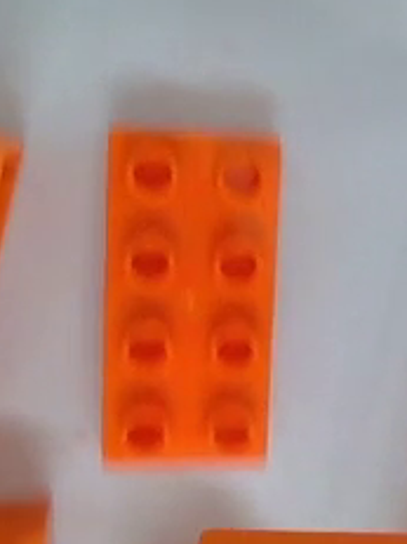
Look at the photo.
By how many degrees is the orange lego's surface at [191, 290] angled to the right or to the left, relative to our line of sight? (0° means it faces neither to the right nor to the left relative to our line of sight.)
4° to the right.
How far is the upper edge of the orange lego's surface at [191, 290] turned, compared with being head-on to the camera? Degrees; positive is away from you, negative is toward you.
-9
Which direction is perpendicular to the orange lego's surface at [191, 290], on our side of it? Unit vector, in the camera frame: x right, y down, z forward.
x=0.08, y=0.14, z=-0.99
